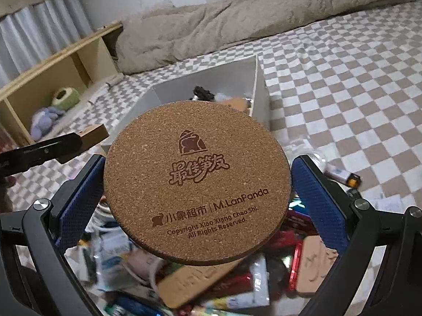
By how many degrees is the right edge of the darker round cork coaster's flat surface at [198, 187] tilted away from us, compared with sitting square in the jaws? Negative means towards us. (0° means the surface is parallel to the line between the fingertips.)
4
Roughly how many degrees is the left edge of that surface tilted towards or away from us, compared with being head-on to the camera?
Towards by 3°.
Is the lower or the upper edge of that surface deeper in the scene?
Upper.
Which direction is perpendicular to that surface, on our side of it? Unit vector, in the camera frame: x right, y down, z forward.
(0.10, -0.43, -0.90)
